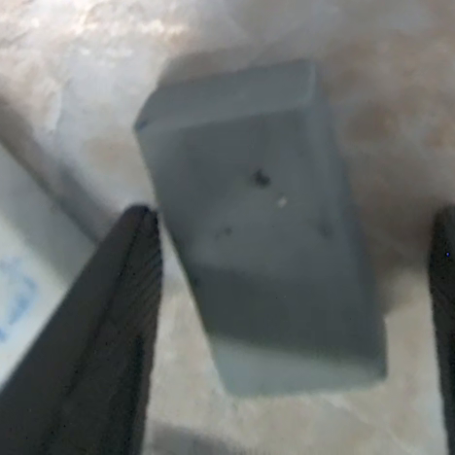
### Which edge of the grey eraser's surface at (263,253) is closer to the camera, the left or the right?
The right edge

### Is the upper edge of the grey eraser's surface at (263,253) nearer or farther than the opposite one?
Nearer

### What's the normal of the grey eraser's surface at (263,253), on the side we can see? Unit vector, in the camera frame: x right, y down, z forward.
(-0.22, 0.67, -0.71)

